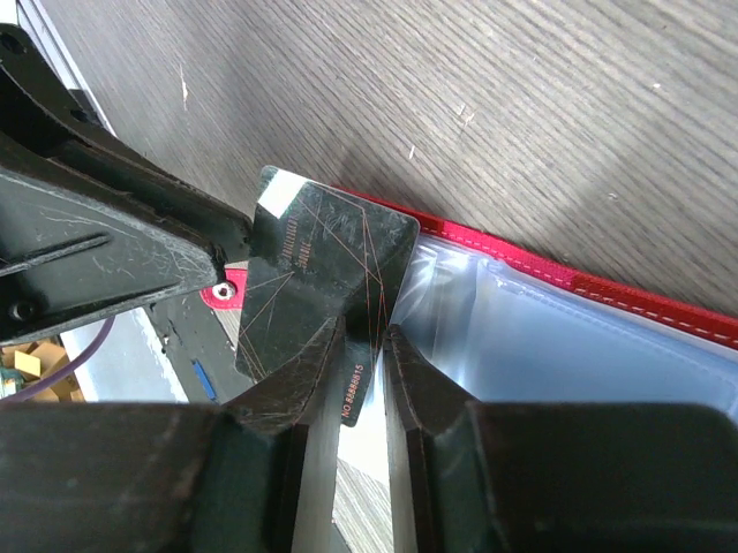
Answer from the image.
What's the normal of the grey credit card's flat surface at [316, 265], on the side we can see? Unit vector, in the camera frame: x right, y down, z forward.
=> [-0.33, 0.26, -0.91]
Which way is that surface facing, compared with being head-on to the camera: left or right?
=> left
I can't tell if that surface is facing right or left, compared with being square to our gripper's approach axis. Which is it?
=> left
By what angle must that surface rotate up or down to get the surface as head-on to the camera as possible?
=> turn it 16° up
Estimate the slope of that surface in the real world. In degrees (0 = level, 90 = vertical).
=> 27°
